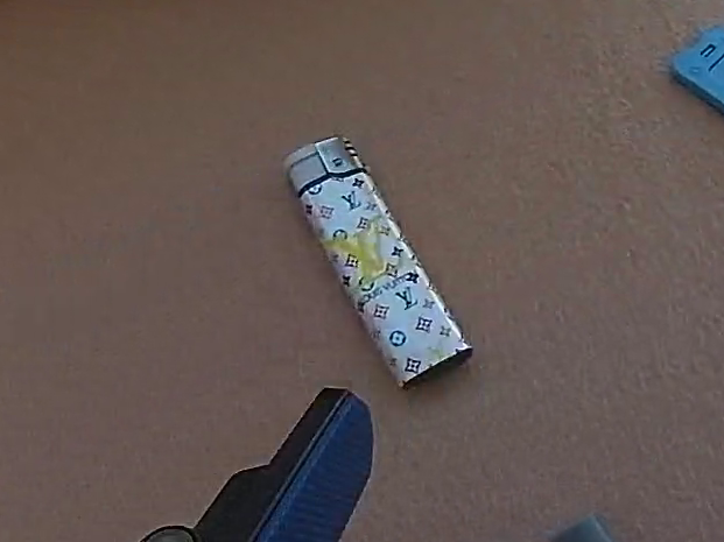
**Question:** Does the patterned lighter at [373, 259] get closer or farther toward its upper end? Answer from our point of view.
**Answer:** Farther.

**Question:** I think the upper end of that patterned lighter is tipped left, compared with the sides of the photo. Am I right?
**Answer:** Yes.

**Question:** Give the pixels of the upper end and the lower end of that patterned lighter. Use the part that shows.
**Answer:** [314, 140] and [437, 375]

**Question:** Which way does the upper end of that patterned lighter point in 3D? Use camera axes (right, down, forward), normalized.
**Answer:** (-0.43, -0.82, 0.38)

